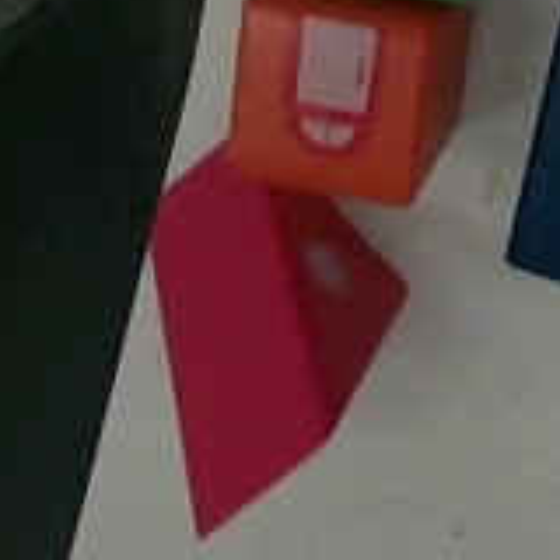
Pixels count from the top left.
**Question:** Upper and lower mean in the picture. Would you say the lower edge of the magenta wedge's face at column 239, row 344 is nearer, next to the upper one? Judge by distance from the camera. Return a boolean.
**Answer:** true

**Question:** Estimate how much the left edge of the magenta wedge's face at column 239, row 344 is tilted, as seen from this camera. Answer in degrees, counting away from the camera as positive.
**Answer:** 47

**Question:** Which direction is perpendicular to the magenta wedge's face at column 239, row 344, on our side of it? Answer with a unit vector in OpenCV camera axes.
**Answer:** [-0.71, -0.18, -0.68]

